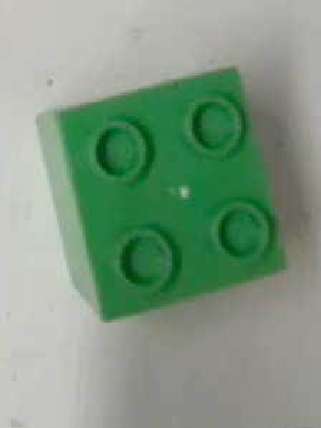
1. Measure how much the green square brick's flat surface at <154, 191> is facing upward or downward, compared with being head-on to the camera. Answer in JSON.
{"direction": "down", "degrees": 5}
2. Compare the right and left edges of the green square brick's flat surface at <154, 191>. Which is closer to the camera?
The left edge
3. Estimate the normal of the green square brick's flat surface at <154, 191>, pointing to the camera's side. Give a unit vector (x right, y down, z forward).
(0.22, 0.11, -0.97)
